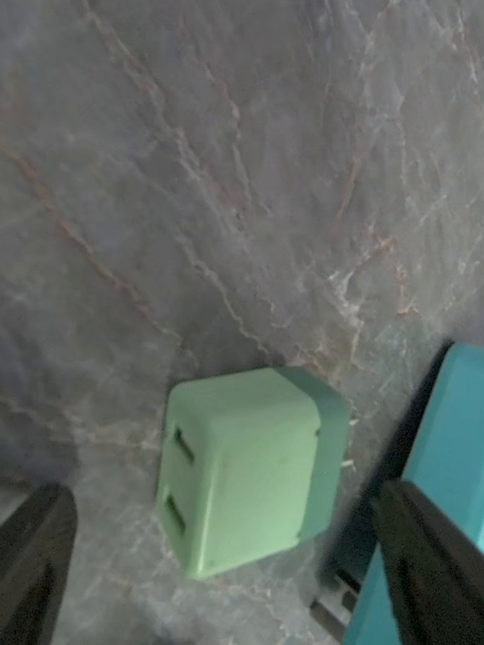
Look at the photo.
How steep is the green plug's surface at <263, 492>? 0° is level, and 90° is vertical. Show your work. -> Normal (right, down, forward): (0.51, 0.30, -0.80)
Up: (0.56, 0.32, -0.77)
Result: 3 degrees
